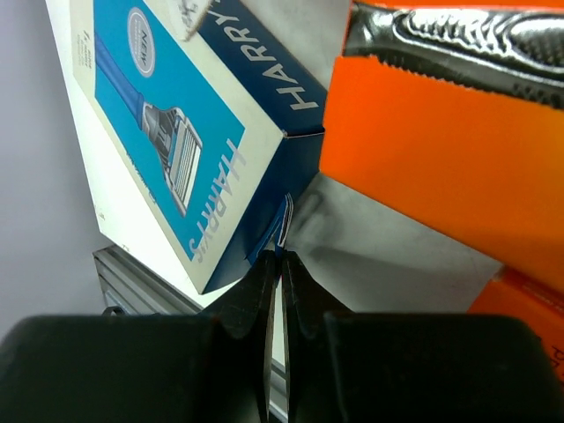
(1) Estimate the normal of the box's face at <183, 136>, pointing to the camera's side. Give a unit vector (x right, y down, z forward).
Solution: [-0.71, 0.27, -0.65]
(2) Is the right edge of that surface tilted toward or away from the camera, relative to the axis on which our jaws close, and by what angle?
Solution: 46° toward
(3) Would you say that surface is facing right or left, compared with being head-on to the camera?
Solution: Left
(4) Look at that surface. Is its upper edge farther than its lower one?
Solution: No
